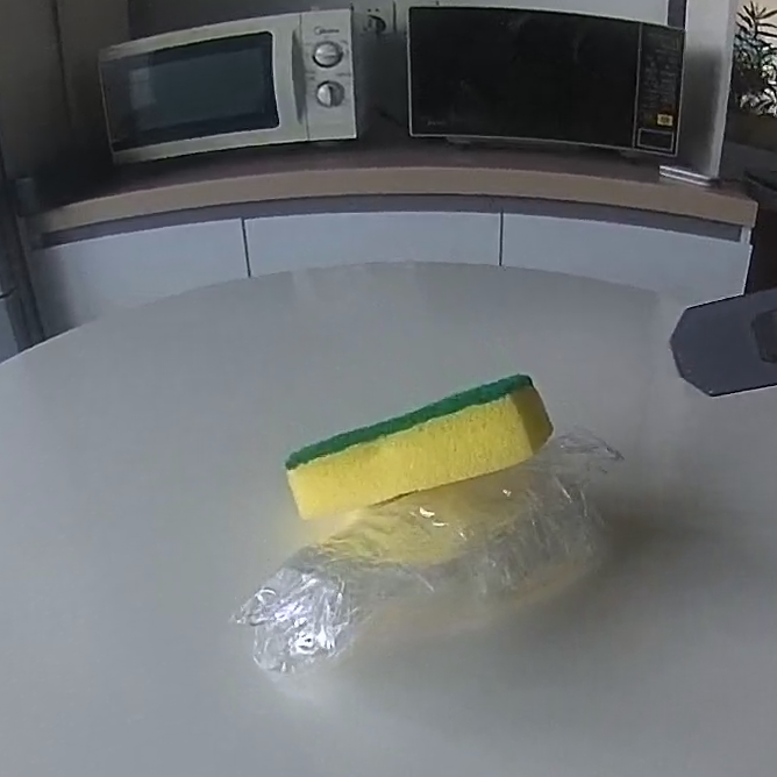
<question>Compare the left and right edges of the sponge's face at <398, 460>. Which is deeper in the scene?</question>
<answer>left</answer>
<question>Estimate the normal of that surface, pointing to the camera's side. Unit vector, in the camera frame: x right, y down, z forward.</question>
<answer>(-0.32, 0.05, -0.94)</answer>
